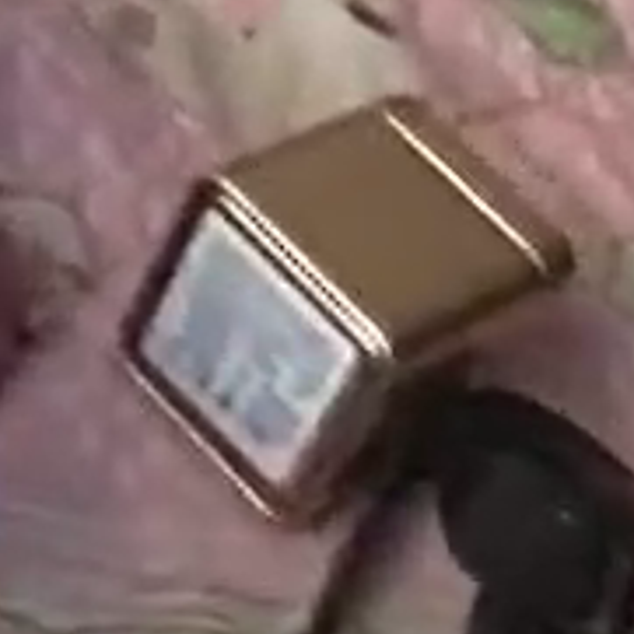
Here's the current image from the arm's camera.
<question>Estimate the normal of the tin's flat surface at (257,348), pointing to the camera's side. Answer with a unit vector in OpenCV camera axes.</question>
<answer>(-0.63, 0.32, -0.71)</answer>
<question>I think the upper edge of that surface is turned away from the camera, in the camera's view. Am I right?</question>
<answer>no</answer>
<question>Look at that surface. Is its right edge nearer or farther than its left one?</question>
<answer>nearer</answer>
